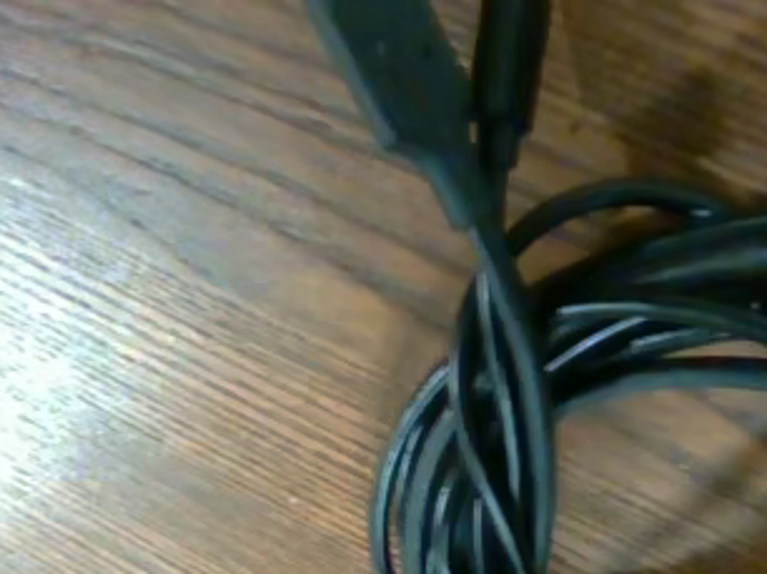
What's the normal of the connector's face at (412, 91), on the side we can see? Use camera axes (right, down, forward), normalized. x=0.46, y=-0.37, z=-0.81
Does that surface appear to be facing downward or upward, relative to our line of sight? Up
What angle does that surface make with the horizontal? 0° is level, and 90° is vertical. 59°
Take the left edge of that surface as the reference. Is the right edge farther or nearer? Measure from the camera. Farther
